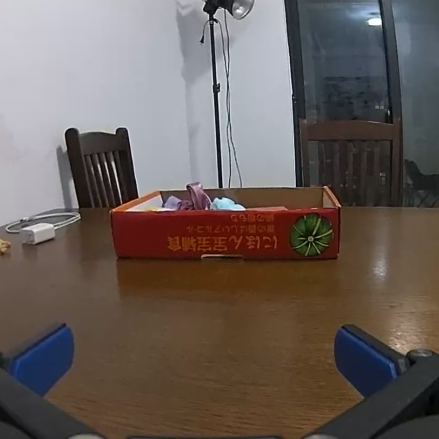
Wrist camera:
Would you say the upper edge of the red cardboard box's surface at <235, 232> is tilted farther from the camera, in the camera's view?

No

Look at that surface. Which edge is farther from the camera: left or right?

The left edge

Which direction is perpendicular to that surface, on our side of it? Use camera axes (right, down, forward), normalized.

[-0.17, 0.24, -0.95]

